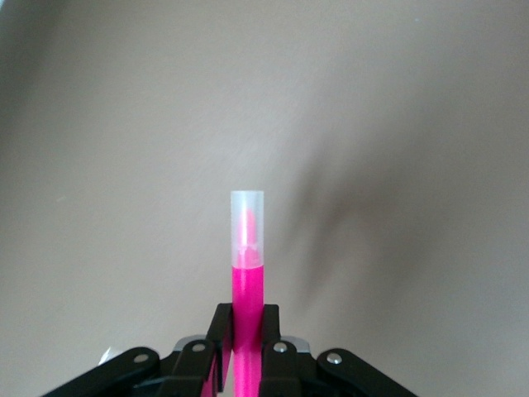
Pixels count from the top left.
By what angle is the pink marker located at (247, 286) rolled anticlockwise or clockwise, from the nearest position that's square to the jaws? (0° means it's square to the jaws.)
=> clockwise by 1 degree
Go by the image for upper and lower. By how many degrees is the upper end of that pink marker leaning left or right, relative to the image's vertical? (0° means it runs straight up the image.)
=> 0 degrees
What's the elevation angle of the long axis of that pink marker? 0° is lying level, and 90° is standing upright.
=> 8 degrees
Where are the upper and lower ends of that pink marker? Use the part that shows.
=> (247, 191) and (247, 396)
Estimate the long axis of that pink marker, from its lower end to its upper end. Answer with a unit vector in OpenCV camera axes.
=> (0.00, -1.00, 0.00)
